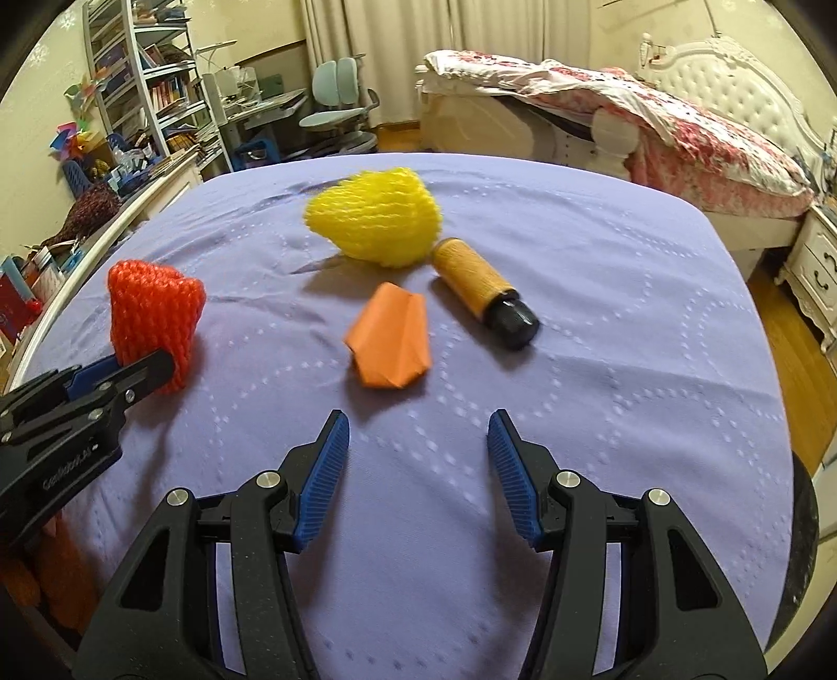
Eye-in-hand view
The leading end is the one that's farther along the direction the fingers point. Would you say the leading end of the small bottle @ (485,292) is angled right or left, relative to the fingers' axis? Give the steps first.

Ends: upper (438,242); lower (529,343)
Axis, lower to upper (right, down, forward): [-0.45, -0.71, 0.54]
Fingers: [0.00, -0.26, 0.97]
Result: Left.

